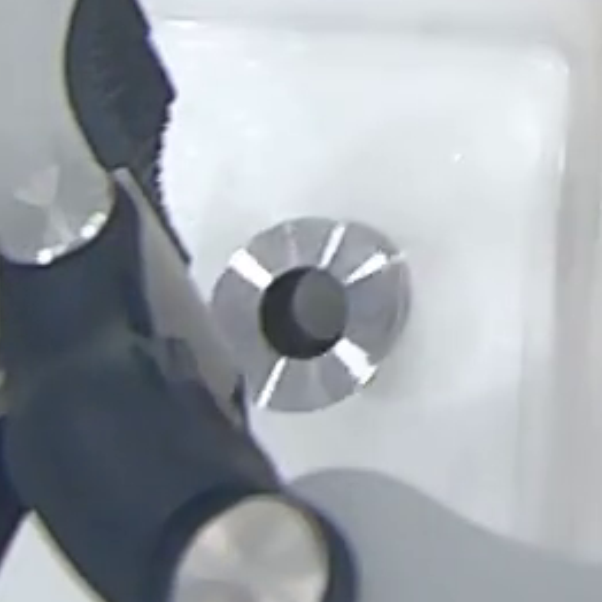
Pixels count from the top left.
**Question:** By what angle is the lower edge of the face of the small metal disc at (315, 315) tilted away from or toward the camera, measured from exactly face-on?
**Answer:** Away by 4 deg

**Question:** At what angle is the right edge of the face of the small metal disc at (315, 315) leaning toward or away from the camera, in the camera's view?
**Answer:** Toward by 12 deg

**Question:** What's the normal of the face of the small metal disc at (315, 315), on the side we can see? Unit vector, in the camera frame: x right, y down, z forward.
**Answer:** (-0.22, 0.05, -0.97)

